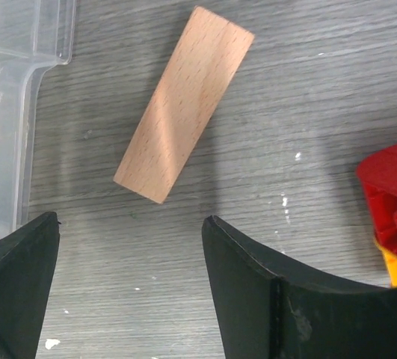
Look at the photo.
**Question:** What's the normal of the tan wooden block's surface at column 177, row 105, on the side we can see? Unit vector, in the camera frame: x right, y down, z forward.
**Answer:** x=0.07, y=0.32, z=-0.95

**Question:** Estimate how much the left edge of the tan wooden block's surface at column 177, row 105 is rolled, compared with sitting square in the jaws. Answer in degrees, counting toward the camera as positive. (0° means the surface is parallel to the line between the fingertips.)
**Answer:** -7

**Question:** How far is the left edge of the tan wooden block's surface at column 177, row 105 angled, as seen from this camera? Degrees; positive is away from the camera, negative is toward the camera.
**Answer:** -1

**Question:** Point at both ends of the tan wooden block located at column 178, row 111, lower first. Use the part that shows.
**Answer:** column 135, row 192 and column 226, row 19

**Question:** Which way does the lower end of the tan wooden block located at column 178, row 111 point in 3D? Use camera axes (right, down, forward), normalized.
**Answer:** x=-0.49, y=0.84, z=0.25

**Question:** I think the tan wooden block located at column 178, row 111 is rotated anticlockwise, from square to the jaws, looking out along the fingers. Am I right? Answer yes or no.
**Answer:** no

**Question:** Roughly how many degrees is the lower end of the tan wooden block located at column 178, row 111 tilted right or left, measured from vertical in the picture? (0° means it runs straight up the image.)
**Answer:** left by 28 degrees

